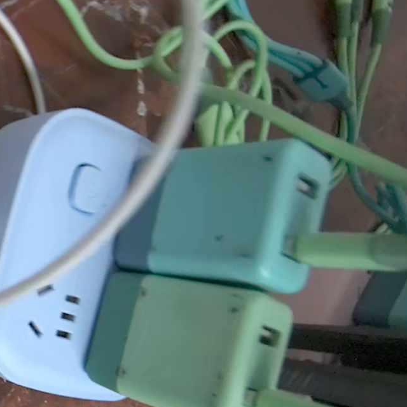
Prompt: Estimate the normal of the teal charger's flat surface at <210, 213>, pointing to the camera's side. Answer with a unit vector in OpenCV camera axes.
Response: x=-0.43, y=-0.29, z=-0.86

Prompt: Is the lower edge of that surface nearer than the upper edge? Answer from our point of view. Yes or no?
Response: yes

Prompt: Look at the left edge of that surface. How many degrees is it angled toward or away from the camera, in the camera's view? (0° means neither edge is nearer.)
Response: away by 26 deg

